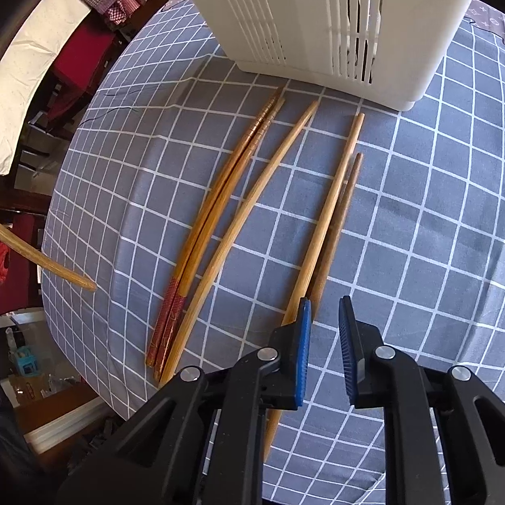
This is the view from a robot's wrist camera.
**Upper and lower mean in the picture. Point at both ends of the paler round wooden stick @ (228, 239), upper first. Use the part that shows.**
(317, 101) and (163, 387)

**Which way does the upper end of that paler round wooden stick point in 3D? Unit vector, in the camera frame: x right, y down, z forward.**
(0.49, -0.86, -0.17)

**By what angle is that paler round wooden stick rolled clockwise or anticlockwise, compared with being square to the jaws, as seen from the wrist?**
clockwise by 32 deg

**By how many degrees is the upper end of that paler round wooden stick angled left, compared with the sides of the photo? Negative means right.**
-28

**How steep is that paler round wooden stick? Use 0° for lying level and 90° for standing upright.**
1 deg

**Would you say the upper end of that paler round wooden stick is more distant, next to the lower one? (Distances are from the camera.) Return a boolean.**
false

